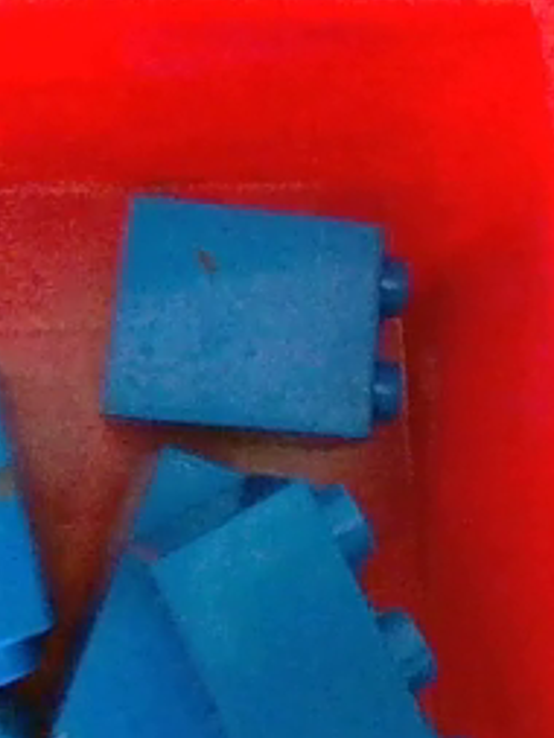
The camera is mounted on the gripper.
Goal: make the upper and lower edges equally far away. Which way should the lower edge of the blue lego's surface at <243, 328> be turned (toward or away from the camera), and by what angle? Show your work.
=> Normal (right, down, forward): (0.13, -0.09, -0.99)
Result: Turn it 7° away from the camera.
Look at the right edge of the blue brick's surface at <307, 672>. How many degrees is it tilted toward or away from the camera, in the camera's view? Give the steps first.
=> Normal (right, down, forward): (0.19, -0.09, -0.98)
Result: 13° away.
